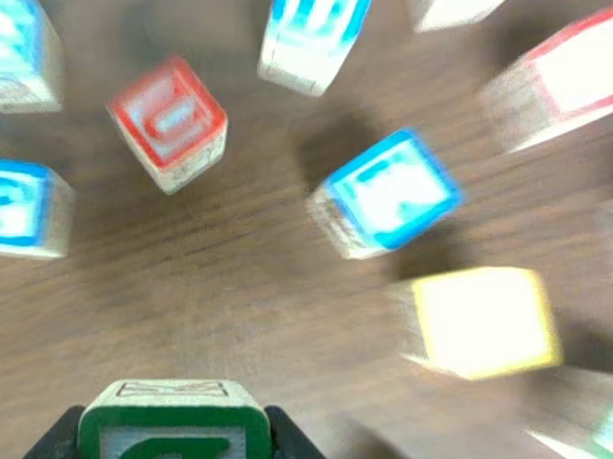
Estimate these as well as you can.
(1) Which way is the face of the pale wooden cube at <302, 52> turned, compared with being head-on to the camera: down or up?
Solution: down
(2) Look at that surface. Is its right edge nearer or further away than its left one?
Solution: nearer
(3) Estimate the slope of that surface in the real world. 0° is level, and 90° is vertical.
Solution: 89 deg
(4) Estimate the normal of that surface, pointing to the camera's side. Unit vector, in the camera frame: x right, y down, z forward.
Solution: x=-0.32, y=0.91, z=-0.24
